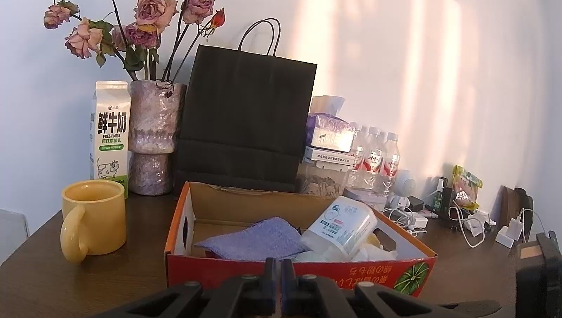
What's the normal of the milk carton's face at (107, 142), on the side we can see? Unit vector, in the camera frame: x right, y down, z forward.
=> [0.75, 0.21, -0.63]
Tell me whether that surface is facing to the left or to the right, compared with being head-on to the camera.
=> right
